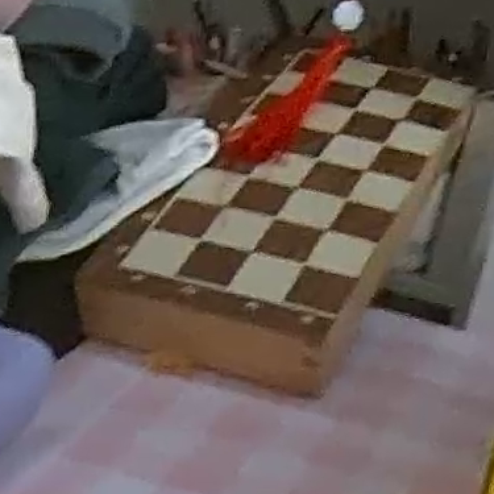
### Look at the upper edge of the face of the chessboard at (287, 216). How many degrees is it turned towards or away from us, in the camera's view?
away from us by 50 degrees

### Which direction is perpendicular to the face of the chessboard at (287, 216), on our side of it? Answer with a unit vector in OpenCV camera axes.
[-0.02, -0.75, -0.66]

